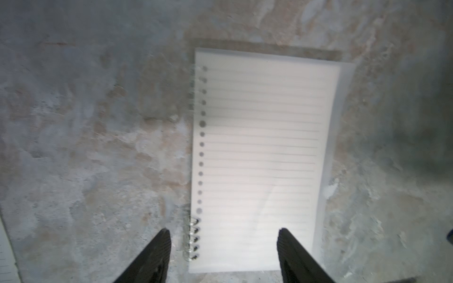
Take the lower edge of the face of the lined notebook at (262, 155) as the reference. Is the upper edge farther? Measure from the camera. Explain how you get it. Normal (right, down, forward): (0.05, 0.14, -0.99)
Result: no
